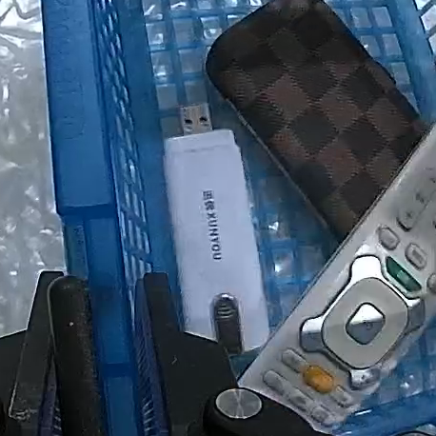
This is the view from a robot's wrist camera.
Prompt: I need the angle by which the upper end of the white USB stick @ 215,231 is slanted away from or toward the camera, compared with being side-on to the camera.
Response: Away by 9 degrees.

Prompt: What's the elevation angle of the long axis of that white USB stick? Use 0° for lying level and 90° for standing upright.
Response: 1 degree.

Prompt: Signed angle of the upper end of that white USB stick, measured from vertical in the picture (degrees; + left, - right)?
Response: 7

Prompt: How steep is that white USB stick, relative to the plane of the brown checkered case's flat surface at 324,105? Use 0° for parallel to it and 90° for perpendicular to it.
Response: 1 degree.

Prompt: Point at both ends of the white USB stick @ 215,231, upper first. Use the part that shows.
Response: 199,108 and 228,354

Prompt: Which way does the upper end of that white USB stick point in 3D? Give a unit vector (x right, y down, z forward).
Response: x=-0.12, y=-0.98, z=0.17

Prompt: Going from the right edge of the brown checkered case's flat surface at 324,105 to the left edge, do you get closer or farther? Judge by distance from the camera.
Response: Closer.

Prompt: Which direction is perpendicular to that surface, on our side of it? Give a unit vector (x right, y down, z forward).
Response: x=0.17, y=-0.17, z=-0.97

